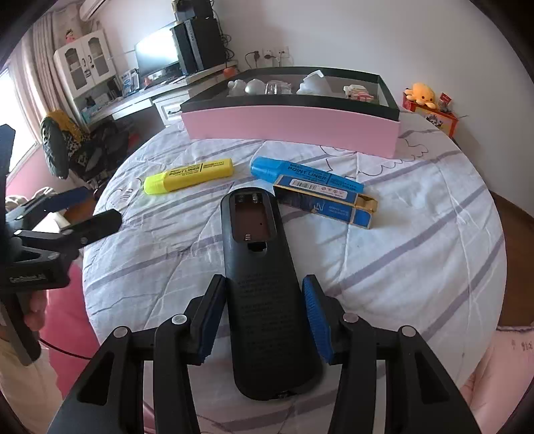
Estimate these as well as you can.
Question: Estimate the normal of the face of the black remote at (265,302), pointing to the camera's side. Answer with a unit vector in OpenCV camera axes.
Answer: x=0.03, y=-0.69, z=-0.73

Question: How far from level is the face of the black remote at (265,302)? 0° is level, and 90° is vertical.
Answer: 9 degrees.

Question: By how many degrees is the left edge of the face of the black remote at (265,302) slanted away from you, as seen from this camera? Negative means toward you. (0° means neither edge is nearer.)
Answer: -1

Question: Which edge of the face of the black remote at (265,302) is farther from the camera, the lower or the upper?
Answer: Upper.

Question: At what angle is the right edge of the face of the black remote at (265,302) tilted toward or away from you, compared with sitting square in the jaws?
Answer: 0 degrees.

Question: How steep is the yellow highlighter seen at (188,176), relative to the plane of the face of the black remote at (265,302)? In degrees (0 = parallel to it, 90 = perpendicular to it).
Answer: 8 degrees.

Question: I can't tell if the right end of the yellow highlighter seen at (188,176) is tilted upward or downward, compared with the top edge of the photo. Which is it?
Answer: Up.

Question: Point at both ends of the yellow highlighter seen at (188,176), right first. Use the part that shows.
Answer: (233,165) and (143,190)

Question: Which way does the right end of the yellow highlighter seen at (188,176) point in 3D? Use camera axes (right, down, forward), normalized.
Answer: x=0.98, y=-0.18, z=0.01

